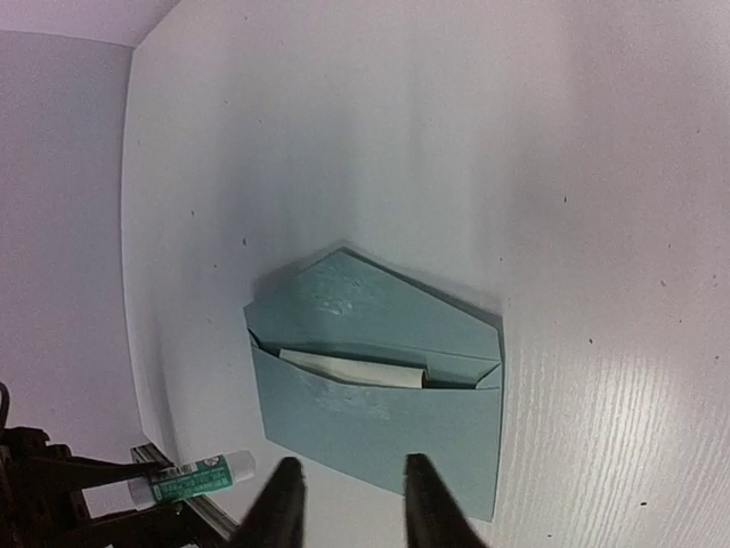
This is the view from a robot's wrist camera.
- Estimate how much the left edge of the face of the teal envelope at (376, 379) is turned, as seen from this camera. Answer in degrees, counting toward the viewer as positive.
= -39
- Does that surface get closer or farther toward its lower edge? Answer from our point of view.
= farther
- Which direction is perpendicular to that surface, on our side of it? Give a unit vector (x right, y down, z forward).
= (-0.62, 0.07, -0.78)
